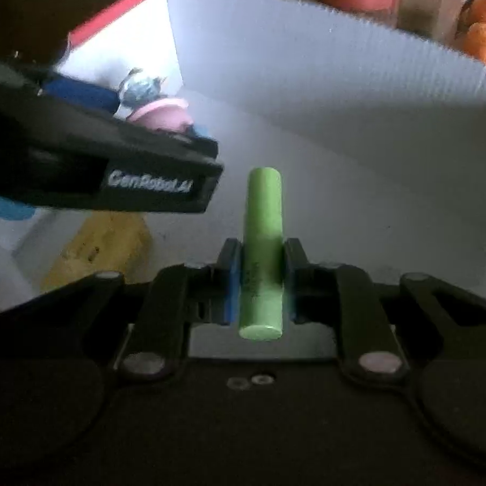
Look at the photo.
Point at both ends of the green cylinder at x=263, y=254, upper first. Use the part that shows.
x=265, y=167 and x=262, y=340
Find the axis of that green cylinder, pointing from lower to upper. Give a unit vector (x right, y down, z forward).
x=0.05, y=-0.87, z=0.50
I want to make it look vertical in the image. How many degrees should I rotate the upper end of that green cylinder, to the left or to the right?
turn it to the left by 1 degree
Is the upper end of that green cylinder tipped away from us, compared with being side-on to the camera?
yes
